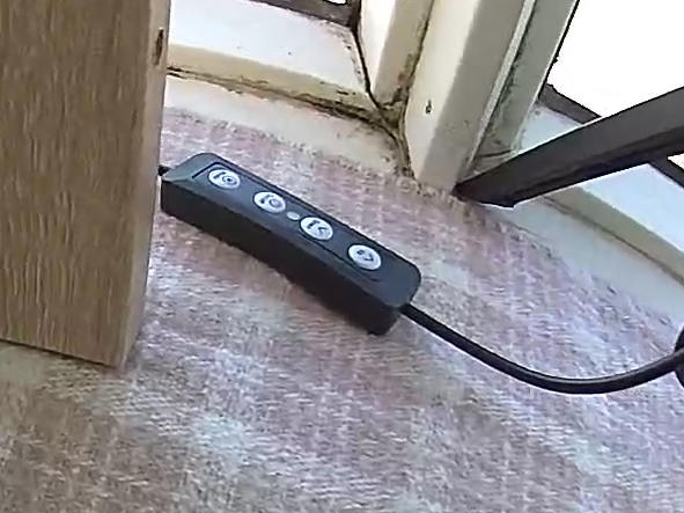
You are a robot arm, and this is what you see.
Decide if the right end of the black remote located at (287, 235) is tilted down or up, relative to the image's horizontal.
down
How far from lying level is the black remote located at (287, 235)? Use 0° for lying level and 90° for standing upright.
2 deg
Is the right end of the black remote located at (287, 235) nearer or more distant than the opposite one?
nearer
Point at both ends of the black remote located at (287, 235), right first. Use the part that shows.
(407, 309) and (162, 171)
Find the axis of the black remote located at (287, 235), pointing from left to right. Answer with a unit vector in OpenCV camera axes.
[0.84, 0.49, -0.21]
